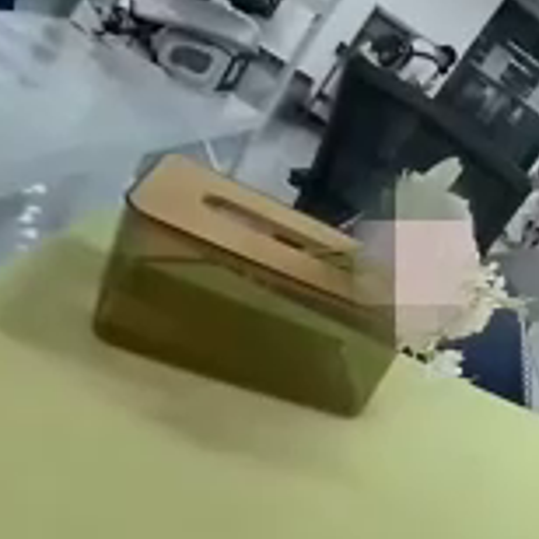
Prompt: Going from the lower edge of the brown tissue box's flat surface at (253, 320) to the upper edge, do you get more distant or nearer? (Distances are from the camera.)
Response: nearer

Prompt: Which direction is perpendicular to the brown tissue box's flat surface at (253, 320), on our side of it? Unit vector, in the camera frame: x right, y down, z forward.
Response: [-0.07, 0.45, -0.89]

